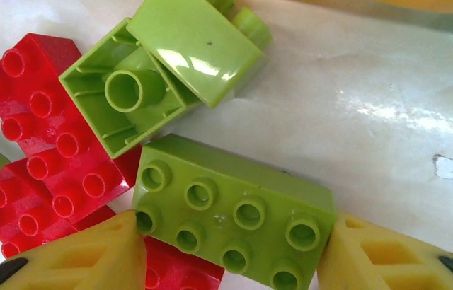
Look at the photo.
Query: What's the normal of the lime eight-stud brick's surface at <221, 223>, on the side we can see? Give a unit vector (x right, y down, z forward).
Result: x=-0.23, y=0.19, z=-0.95
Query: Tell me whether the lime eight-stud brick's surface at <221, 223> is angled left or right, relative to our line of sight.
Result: Left.
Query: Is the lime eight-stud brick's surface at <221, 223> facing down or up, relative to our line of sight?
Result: Down.
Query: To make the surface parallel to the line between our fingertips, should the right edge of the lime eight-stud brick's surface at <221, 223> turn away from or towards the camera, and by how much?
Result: Turn it away from the camera by 13 degrees.
